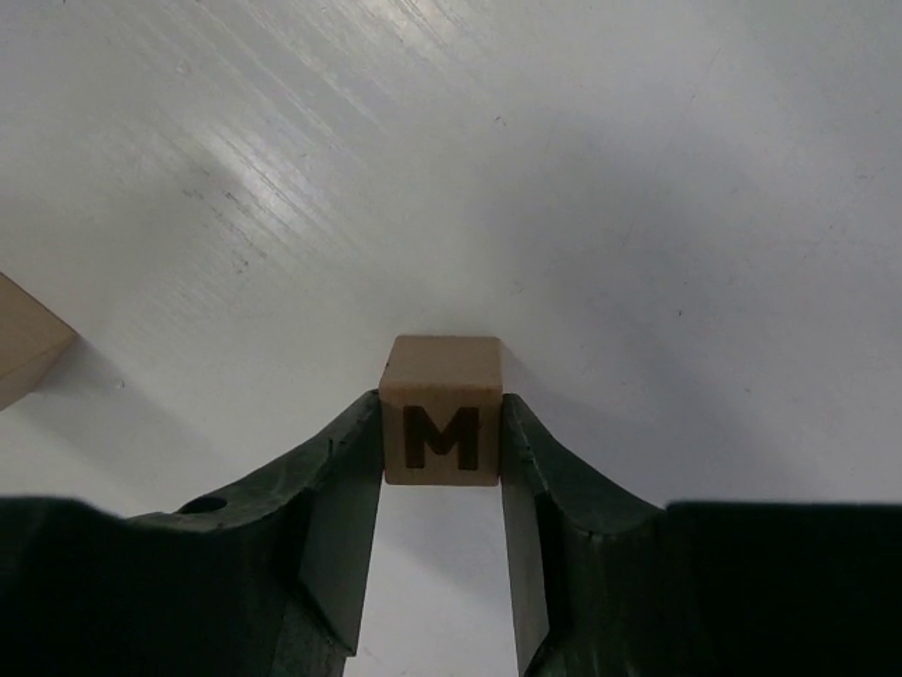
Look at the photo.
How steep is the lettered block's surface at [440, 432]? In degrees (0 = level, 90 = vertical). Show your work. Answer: Normal (right, down, forward): [-0.04, 0.38, -0.92]
Up: [-0.06, 0.39, -0.92]
Result: 1 deg
